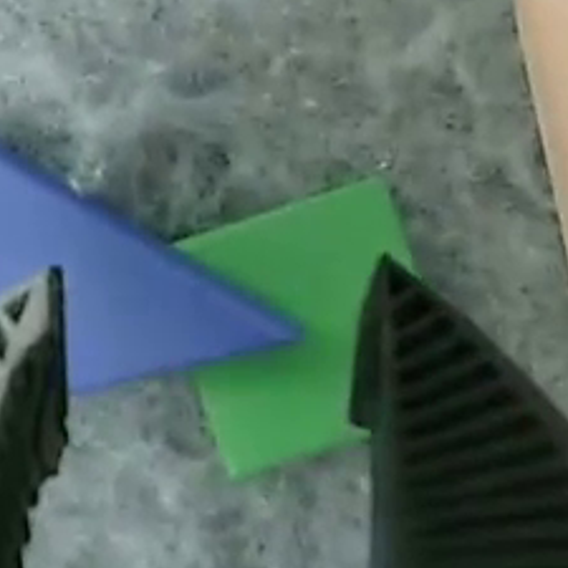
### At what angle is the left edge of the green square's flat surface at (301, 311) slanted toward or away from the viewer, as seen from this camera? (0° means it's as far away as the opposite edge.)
toward the viewer by 2°

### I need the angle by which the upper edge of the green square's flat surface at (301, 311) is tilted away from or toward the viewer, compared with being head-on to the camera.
toward the viewer by 3°

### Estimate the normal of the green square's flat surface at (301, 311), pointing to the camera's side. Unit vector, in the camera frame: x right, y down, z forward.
(0.01, 0.03, -1.00)

